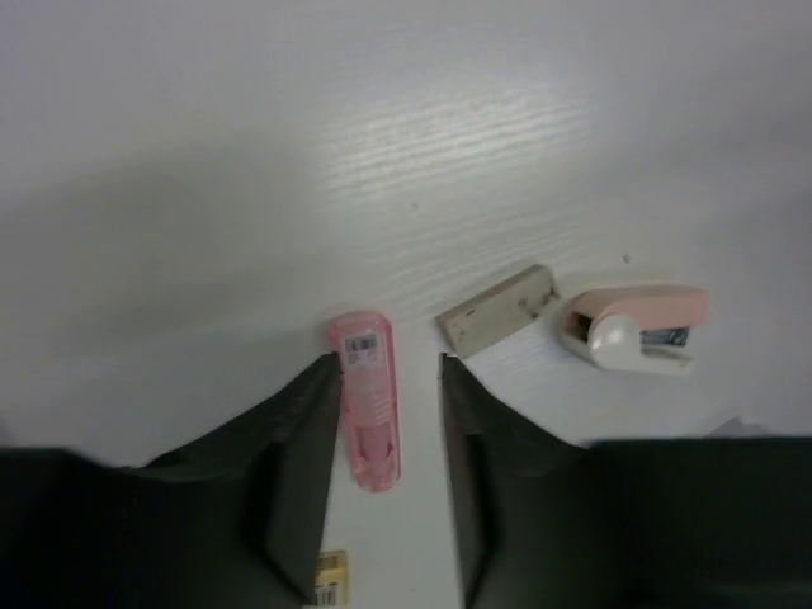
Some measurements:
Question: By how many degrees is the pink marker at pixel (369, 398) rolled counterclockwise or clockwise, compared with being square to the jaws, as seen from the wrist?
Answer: counterclockwise by 4 degrees

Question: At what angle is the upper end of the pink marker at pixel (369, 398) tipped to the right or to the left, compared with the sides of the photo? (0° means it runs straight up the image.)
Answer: to the left by 6 degrees

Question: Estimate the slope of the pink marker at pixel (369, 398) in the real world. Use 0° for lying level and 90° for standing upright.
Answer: 1 degree

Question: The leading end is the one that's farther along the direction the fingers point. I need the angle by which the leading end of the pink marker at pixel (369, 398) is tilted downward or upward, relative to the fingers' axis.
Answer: upward by 54 degrees

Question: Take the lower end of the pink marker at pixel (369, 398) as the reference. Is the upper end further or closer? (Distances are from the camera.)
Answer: closer

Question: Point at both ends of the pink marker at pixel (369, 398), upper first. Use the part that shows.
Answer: (361, 310) and (379, 491)

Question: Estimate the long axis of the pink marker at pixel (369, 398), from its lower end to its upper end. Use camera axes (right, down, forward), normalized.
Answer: x=-0.07, y=-0.97, z=-0.25

